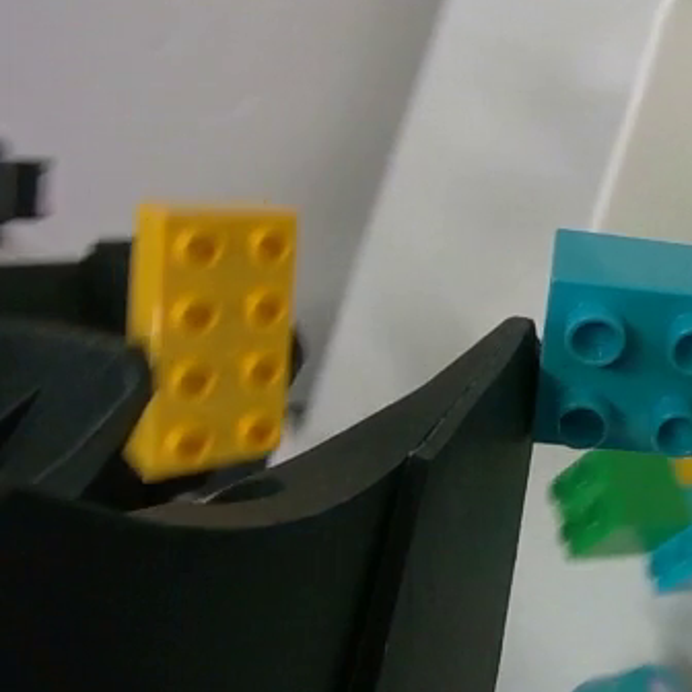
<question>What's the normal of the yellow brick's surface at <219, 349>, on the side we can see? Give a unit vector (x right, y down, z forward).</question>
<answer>x=0.35, y=0.29, z=-0.89</answer>
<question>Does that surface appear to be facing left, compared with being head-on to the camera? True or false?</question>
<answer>False</answer>
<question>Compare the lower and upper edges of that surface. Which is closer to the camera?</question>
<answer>Upper</answer>
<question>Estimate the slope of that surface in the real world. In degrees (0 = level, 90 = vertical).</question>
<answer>89°</answer>
